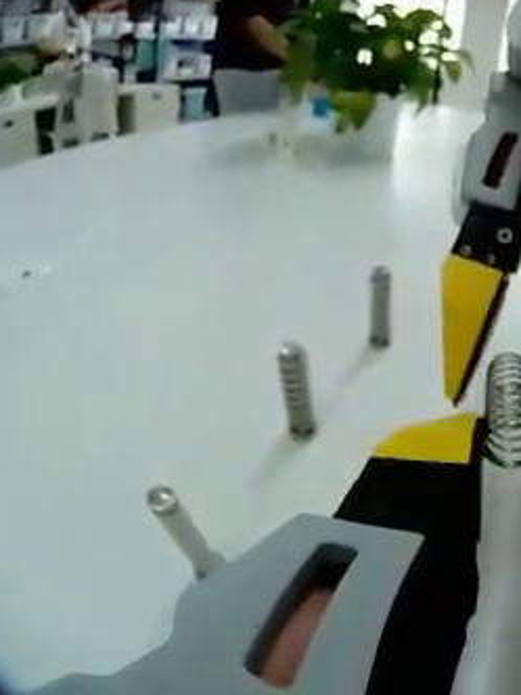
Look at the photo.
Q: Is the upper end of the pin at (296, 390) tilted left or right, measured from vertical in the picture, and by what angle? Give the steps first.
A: Ends: upper (290, 342); lower (304, 438)
Result: left by 8 deg
